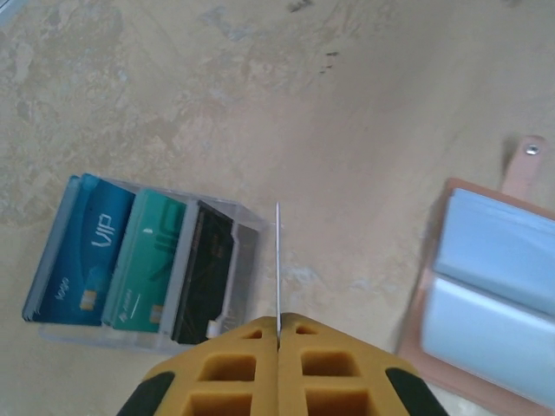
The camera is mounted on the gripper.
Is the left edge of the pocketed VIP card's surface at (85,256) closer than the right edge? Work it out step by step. Normal (right, down, forward): (0.82, -0.07, -0.56)
Result: Yes.
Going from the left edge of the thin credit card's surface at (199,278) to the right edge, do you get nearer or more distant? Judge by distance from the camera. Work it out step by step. Normal (right, down, forward): (0.79, -0.10, -0.60)
Result: More distant.
